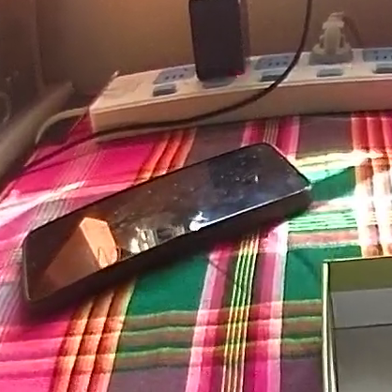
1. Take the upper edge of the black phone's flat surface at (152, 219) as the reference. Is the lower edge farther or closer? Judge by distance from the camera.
Closer.
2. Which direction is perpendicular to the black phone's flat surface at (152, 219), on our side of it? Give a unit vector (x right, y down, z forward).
x=-0.21, y=-0.84, z=-0.50
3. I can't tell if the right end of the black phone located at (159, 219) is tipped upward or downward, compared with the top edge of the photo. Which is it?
Up.
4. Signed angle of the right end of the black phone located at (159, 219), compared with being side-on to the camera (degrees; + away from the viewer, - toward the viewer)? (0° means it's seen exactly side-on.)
5
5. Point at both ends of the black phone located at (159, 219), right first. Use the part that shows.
(304, 166) and (19, 284)
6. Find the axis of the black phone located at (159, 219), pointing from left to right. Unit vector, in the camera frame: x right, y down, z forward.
x=0.93, y=-0.32, z=0.16
